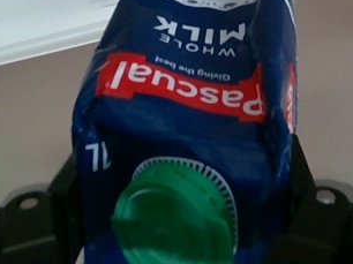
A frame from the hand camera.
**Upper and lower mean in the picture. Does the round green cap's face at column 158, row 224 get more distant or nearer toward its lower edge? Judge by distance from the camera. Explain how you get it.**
Normal (right, down, forward): (-0.39, 0.41, -0.82)
Result: more distant

